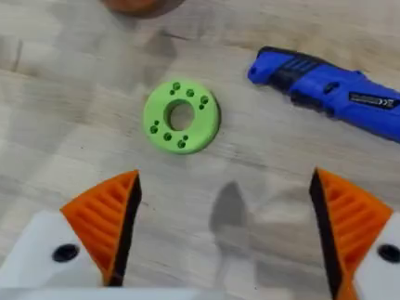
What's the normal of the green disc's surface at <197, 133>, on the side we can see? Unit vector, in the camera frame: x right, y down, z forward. (-0.23, -0.12, -0.96)
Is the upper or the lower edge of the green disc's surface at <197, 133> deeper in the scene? the upper edge
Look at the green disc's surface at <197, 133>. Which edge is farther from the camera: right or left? the left edge
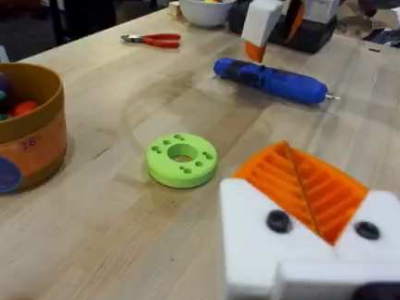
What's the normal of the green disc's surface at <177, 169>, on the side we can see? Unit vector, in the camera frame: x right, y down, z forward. (0.06, -0.78, -0.63)
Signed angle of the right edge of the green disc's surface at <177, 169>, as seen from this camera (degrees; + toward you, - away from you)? -2
